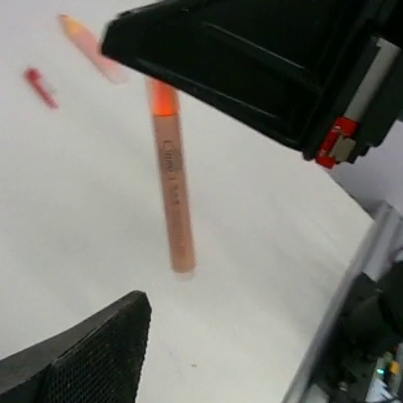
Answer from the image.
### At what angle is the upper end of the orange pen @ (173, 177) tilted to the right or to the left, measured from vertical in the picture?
left by 8 degrees

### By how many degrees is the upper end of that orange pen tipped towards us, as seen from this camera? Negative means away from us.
19

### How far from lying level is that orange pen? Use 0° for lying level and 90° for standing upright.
45 degrees

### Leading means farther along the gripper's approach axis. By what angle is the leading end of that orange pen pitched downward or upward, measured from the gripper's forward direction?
up by 65 degrees

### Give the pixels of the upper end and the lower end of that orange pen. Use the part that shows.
(160, 77) and (187, 272)

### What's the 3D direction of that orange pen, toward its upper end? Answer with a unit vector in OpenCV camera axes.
(-0.11, -0.93, -0.36)

